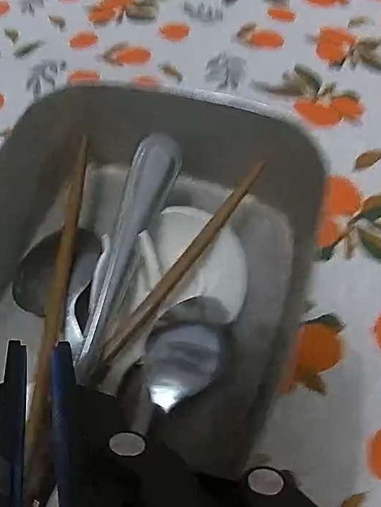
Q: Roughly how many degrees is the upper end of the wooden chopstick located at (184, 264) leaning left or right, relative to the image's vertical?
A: right by 39 deg
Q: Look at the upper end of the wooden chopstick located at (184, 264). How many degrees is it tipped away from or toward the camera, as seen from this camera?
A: away by 11 deg
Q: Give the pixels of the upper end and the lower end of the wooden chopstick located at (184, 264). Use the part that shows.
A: (262, 161) and (99, 362)
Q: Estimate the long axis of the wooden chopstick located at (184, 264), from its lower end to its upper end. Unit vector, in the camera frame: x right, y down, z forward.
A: x=0.62, y=-0.76, z=0.20
